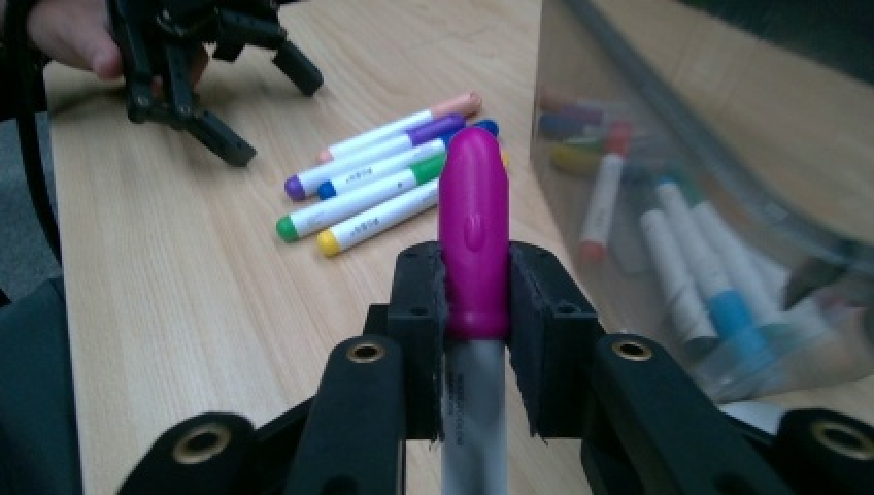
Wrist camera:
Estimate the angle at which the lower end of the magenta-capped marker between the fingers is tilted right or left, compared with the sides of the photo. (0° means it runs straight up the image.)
1 deg right
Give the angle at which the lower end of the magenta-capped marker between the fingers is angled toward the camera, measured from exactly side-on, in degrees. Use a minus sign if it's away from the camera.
16
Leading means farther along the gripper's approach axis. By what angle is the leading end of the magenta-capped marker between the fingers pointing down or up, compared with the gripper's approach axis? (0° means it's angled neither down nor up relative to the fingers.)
59 deg up
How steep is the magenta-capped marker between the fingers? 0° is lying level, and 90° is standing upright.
26 deg
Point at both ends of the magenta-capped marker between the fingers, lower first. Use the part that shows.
(476, 339) and (474, 128)
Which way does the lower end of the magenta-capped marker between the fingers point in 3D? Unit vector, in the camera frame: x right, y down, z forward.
[-0.01, 0.97, -0.23]
